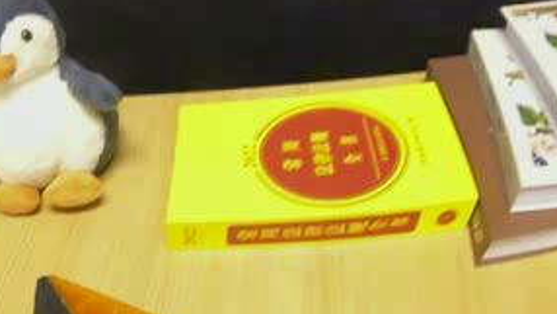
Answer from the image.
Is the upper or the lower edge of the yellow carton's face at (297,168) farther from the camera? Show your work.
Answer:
Normal (right, down, forward): [0.00, -0.73, -0.68]
Result: The upper edge
